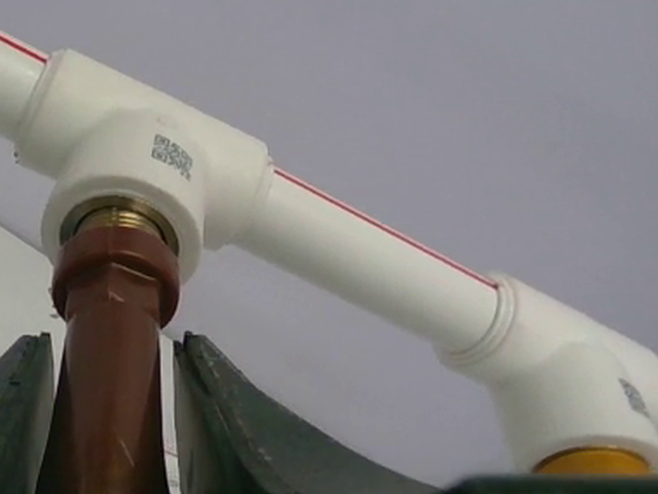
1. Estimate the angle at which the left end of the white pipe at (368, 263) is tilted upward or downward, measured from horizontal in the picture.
28 degrees upward.
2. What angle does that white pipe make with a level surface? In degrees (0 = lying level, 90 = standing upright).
2 degrees.
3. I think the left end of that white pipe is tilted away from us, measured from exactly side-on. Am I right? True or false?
False.
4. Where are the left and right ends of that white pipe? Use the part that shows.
(258, 204) and (489, 328)
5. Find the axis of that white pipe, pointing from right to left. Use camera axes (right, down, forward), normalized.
(-0.80, -0.44, -0.41)
